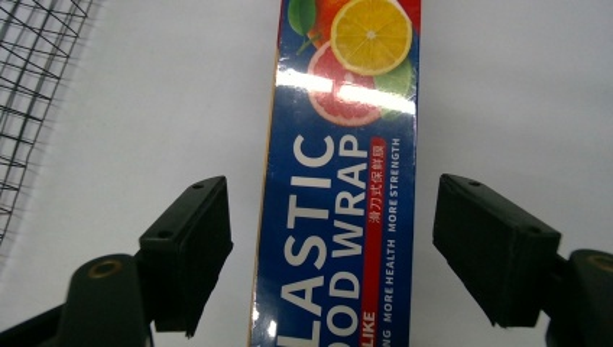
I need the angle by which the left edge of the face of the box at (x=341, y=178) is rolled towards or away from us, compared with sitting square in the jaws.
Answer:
Away from us by 5 deg.
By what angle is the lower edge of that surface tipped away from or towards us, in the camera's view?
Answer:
Towards us by 8 deg.
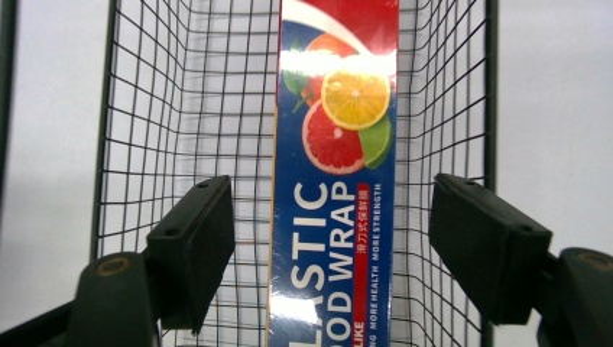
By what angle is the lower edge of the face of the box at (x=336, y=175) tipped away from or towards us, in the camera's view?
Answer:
Towards us by 2 deg.
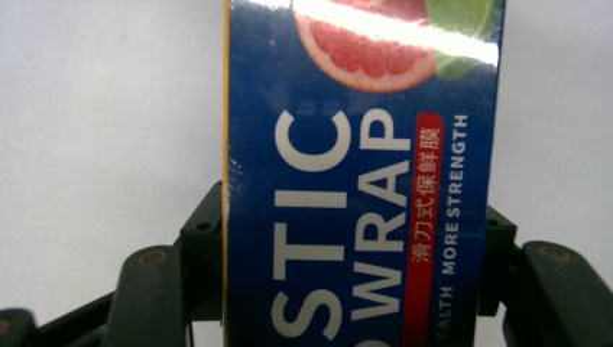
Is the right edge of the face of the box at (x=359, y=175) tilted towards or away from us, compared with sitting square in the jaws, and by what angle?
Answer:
0 deg.
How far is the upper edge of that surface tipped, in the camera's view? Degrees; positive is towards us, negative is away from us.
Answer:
6
